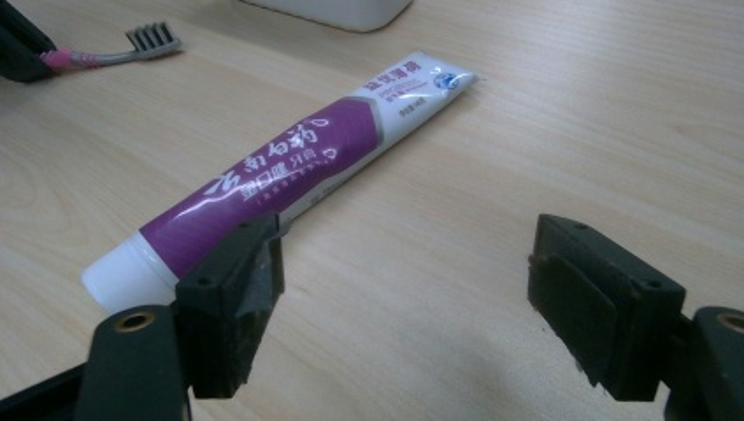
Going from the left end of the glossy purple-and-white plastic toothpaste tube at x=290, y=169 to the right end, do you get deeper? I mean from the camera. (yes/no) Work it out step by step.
Ends: right x=466, y=59; left x=91, y=294
Axis, left to right (right, down, forward): (0.72, -0.55, 0.41)
Result: yes

